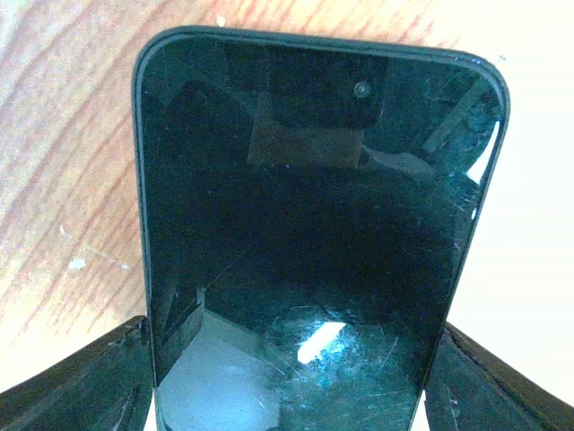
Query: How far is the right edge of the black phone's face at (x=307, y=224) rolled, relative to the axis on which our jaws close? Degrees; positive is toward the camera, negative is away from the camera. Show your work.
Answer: Normal (right, down, forward): [-0.05, 0.33, -0.94]
Line between the fingertips: [1.00, -0.01, -0.02]
Result: 2
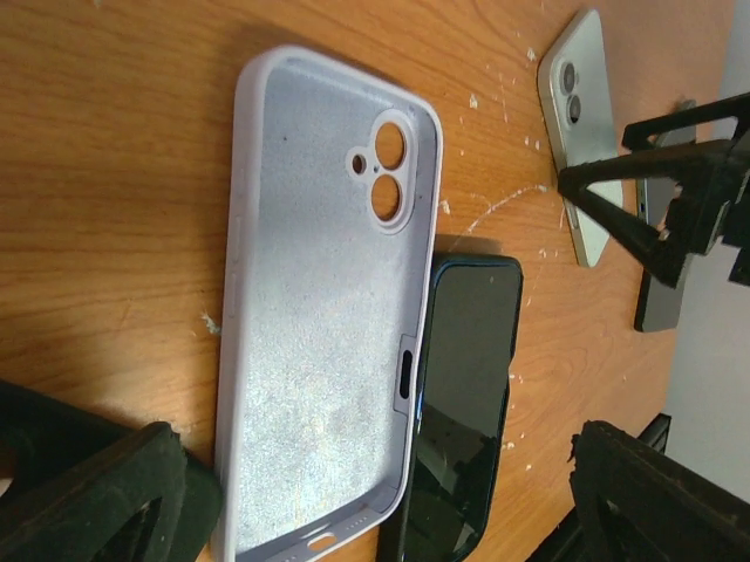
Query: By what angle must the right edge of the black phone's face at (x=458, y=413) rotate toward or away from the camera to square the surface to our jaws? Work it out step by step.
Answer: Normal (right, down, forward): [0.71, 0.16, -0.69]
Line between the fingertips: [1.00, -0.01, -0.01]
Result: turn it toward the camera by 45 degrees
